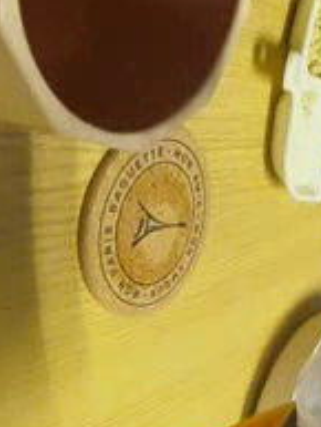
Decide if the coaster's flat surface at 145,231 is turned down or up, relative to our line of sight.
Down
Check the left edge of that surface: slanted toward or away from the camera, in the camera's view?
Toward
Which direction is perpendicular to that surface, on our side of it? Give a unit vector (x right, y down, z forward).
x=0.83, y=0.17, z=-0.53
